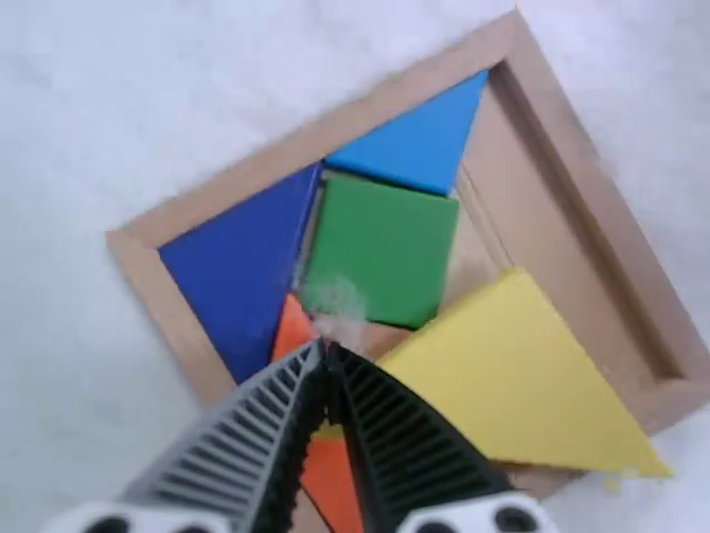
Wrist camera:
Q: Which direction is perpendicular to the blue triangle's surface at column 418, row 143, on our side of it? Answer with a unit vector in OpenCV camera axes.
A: x=0.01, y=-0.01, z=-1.00
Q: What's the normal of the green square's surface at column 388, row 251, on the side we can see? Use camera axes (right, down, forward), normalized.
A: x=0.03, y=0.02, z=-1.00
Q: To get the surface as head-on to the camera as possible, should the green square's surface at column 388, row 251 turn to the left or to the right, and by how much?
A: turn it left by 6°
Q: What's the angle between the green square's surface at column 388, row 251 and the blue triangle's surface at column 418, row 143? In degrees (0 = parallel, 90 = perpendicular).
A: 2°
